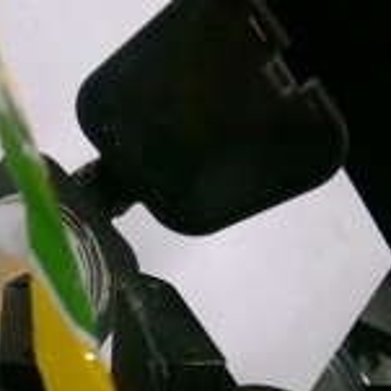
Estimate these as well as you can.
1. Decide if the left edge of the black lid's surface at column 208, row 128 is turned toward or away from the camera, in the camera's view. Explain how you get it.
Normal (right, down, forward): x=-0.31, y=0.52, z=-0.80
Result: Away.
